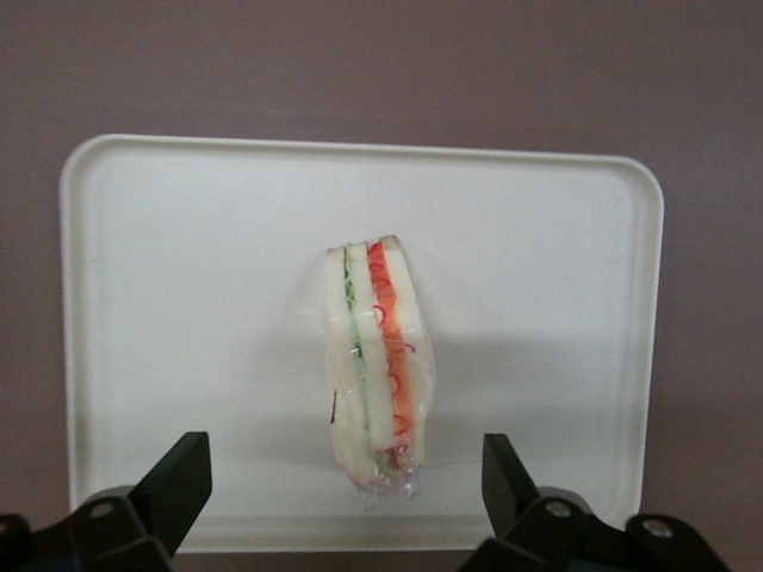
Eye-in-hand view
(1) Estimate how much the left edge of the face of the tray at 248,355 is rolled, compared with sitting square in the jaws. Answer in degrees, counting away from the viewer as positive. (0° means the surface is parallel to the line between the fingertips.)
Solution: -3
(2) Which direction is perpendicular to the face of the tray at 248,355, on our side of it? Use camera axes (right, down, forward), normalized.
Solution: (0.05, 0.07, -1.00)
